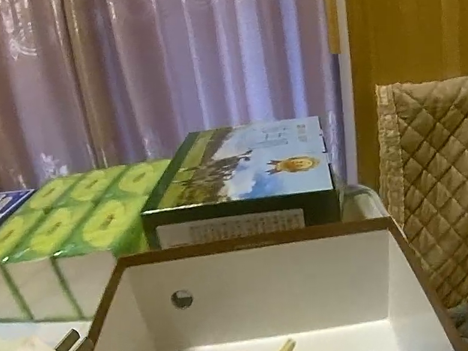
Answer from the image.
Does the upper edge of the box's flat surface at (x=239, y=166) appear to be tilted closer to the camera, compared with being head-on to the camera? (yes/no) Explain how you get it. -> Normal (right, down, forward): (-0.18, -0.91, -0.37)
Result: no
